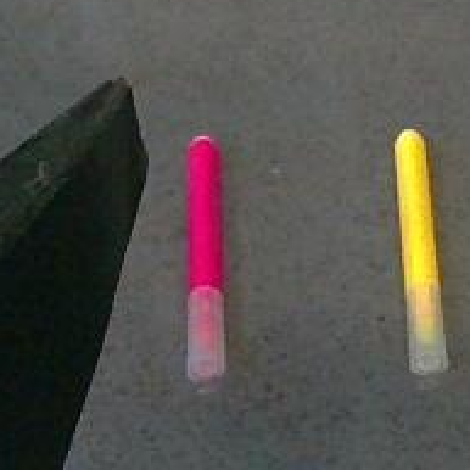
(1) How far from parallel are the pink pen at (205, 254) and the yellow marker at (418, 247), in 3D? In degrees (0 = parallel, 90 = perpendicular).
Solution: 6 deg.
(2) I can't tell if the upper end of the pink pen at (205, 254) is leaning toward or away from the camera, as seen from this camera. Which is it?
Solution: Away from the camera.
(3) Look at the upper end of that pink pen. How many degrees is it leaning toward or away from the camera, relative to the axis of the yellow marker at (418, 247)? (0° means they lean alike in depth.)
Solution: 1 deg away from the camera.
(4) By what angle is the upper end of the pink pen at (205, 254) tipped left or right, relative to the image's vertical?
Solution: 1 deg left.
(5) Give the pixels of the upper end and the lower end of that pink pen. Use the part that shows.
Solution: (204, 137) and (206, 381)
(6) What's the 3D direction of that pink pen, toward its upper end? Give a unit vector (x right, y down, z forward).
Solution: x=-0.06, y=-0.77, z=0.64
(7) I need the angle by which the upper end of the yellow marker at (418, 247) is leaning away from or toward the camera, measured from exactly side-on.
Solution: 38 deg away from the camera.
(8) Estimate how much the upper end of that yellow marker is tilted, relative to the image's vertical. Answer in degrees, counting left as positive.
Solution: 5
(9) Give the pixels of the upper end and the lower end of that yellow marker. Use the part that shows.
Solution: (407, 130) and (430, 374)
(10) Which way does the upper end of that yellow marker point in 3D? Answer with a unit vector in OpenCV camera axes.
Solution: x=0.05, y=-0.78, z=0.63
